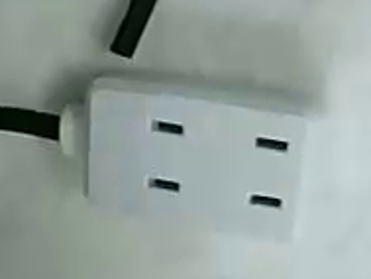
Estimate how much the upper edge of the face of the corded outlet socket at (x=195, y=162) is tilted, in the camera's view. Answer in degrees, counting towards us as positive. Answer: 11
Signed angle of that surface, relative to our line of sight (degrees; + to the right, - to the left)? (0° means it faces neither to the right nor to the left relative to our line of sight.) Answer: -17
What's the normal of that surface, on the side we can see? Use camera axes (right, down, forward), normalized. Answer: [-0.30, 0.16, -0.94]
